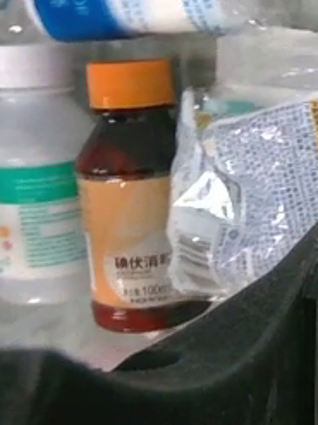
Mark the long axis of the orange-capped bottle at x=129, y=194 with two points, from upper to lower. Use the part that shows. x=135, y=58 and x=123, y=334
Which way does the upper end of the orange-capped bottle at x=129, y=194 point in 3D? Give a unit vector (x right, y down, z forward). [0.03, -0.99, -0.16]
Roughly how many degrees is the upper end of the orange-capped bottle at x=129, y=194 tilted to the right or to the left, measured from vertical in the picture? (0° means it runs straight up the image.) 3 degrees right
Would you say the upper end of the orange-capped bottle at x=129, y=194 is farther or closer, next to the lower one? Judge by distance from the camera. Closer
